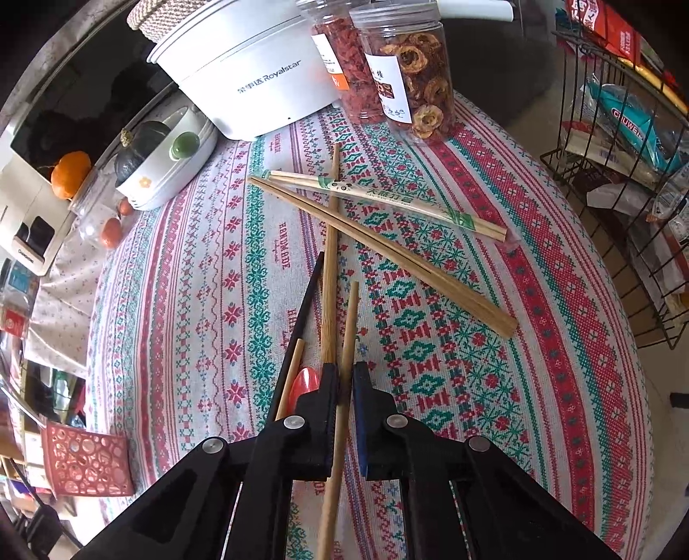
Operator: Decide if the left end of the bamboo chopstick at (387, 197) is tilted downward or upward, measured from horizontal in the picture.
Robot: Upward
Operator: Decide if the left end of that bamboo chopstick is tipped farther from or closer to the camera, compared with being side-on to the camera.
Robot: Farther from the camera
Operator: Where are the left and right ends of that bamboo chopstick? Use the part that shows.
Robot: (264, 175) and (506, 236)
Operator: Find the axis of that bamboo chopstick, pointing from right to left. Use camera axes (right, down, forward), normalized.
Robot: x=-0.82, y=-0.35, z=0.46
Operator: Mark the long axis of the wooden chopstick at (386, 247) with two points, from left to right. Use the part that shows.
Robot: (249, 177) and (514, 331)
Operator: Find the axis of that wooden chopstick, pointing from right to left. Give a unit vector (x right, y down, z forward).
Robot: x=-0.72, y=-0.51, z=0.48
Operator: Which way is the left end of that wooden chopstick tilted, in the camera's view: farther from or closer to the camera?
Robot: Farther from the camera
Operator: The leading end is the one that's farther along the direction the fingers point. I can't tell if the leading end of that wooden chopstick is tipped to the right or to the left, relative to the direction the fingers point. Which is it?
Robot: To the left
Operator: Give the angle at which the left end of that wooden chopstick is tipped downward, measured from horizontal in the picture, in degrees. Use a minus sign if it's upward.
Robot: -30
